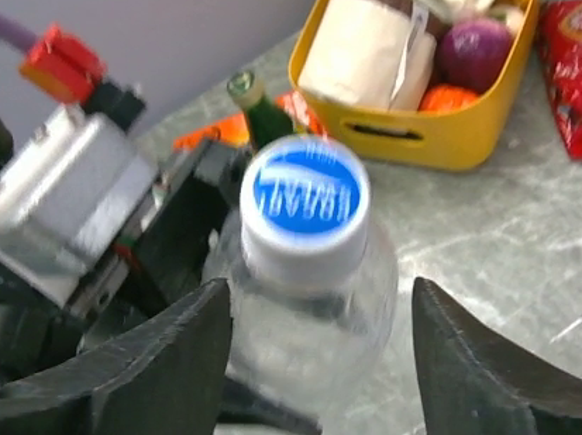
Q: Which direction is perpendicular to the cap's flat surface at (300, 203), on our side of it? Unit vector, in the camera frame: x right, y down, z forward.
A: (-0.01, -0.36, -0.93)
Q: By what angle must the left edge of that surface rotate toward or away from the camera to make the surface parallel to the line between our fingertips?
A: Turn it 4° away from the camera.
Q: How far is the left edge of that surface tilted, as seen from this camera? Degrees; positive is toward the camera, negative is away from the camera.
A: 0
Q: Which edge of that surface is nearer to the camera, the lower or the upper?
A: Lower.
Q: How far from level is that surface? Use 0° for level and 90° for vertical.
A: 22°.
